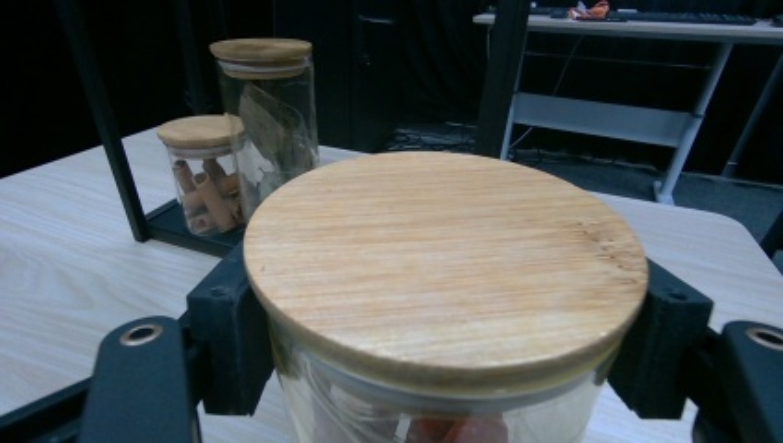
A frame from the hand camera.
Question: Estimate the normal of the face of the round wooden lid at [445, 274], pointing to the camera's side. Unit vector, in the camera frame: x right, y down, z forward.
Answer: x=0.02, y=-0.84, z=-0.55

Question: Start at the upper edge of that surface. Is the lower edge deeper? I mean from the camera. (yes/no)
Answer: No

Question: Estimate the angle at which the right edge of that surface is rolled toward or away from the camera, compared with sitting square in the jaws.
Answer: 1 degree away from the camera

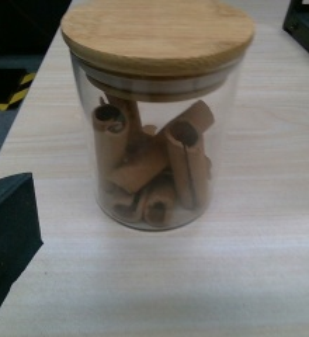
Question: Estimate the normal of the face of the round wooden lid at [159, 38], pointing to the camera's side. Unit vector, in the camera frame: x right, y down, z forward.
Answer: x=0.01, y=-0.70, z=-0.71

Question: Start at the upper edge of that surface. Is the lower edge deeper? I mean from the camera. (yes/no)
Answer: No

